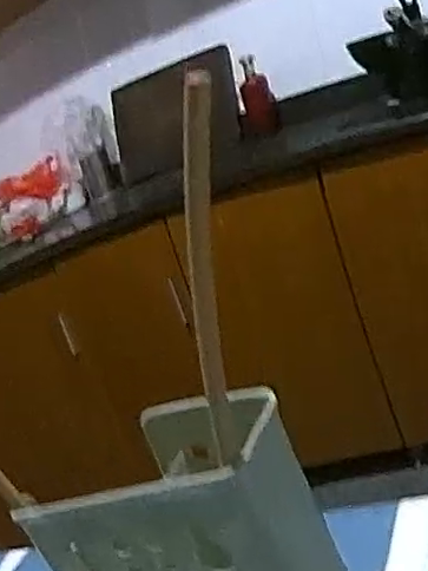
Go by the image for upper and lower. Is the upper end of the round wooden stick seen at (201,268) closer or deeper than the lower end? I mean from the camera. closer
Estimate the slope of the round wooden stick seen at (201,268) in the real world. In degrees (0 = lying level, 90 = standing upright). 68°
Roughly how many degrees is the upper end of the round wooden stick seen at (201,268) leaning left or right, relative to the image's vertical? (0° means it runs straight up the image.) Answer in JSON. {"direction": "left", "degrees": 4}
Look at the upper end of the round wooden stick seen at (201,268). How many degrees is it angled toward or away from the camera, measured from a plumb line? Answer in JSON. {"direction": "toward", "degrees": 18}
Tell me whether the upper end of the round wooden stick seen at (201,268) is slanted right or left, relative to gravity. right
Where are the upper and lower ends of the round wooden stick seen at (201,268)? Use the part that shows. (197,68) and (227,466)
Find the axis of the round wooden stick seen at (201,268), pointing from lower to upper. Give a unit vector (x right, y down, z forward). x=-0.09, y=-0.87, z=-0.48
